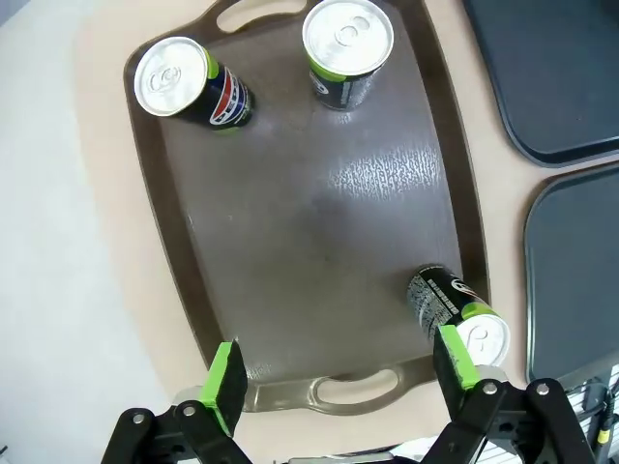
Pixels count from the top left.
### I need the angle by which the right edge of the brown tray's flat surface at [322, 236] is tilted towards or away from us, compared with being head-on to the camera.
3° towards

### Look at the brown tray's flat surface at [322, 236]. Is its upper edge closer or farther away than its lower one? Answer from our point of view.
closer

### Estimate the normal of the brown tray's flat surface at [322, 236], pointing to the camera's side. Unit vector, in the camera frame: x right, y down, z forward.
[-0.09, 0.19, -0.98]

